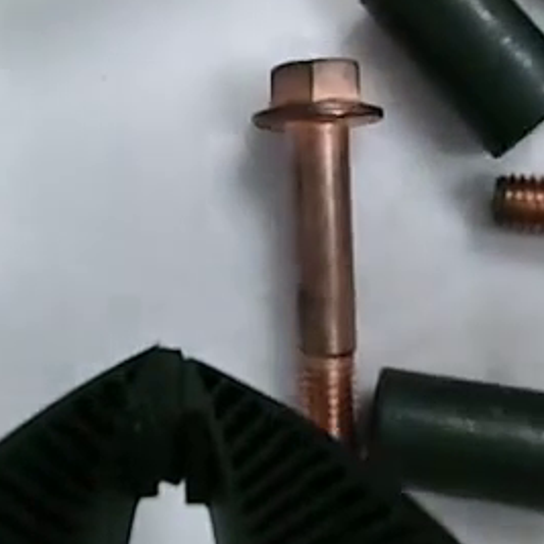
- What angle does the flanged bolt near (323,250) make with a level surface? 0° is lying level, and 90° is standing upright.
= 9 degrees.
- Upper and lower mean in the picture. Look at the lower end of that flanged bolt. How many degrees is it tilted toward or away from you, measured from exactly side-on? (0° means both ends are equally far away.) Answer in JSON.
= {"direction": "away", "degrees": 5}
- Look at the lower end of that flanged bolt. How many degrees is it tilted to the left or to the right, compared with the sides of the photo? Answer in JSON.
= {"direction": "right", "degrees": 1}
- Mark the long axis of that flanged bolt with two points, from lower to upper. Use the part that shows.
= (327,441) and (318,60)
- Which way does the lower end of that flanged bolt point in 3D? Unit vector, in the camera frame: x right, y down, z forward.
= x=0.03, y=0.99, z=0.11
